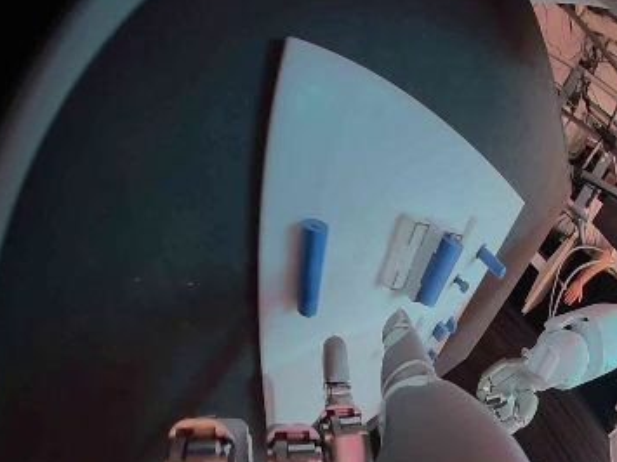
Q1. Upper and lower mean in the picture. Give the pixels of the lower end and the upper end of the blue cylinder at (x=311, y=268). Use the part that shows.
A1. (x=306, y=316) and (x=317, y=219)

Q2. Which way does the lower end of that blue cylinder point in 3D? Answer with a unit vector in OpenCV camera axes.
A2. x=-0.11, y=0.90, z=0.42

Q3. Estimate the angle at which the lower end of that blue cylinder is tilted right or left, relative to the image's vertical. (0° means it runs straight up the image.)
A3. left by 6 deg

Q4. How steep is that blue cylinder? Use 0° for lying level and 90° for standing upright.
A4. 0 deg

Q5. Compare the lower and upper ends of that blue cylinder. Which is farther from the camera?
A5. the lower end

